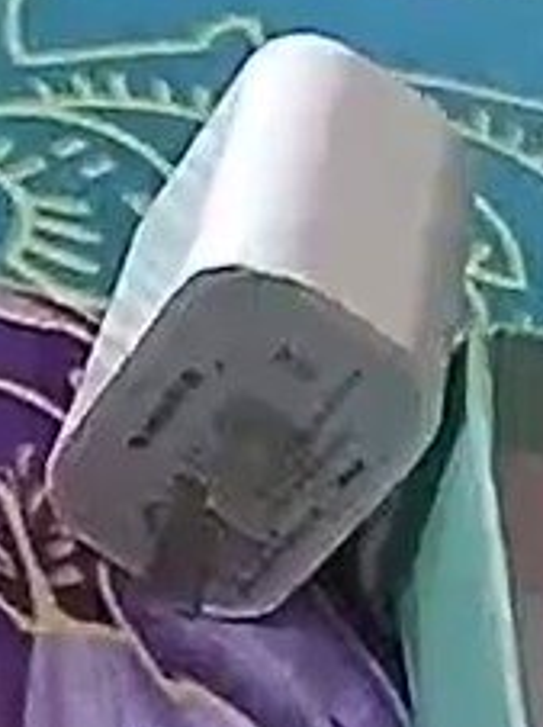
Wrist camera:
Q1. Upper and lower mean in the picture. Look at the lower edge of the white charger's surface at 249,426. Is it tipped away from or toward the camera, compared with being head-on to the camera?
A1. Away from the camera

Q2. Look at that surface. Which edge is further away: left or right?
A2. The left edge

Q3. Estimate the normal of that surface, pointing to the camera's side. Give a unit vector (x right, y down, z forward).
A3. (-0.18, 0.56, -0.81)

